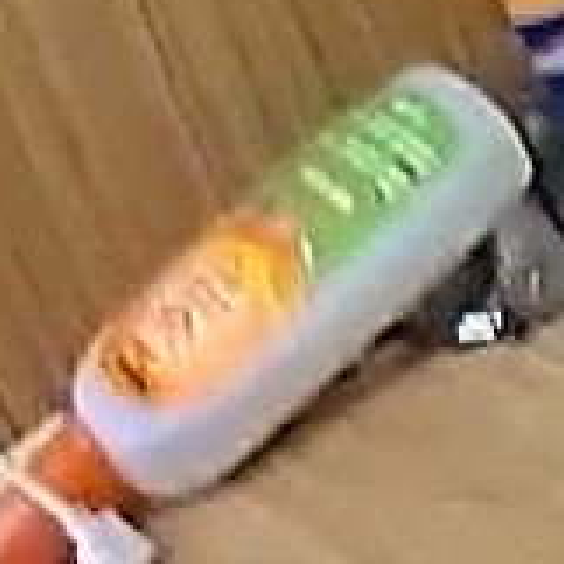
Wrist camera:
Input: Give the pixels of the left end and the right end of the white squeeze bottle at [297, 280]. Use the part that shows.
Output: [109, 469] and [496, 99]
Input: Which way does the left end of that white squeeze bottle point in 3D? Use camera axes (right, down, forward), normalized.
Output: (-0.74, 0.65, -0.15)
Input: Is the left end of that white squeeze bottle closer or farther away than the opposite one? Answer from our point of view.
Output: closer
